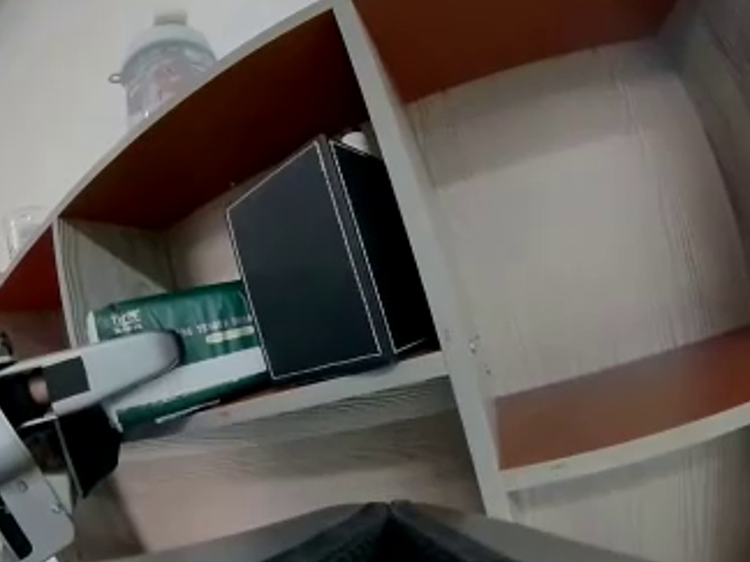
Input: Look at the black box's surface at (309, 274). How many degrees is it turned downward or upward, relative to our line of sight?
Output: Down by 3 degrees
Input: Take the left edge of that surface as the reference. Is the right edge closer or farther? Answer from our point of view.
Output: Closer
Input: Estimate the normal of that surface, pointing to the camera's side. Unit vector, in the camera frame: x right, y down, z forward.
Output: x=-0.52, y=0.04, z=-0.86
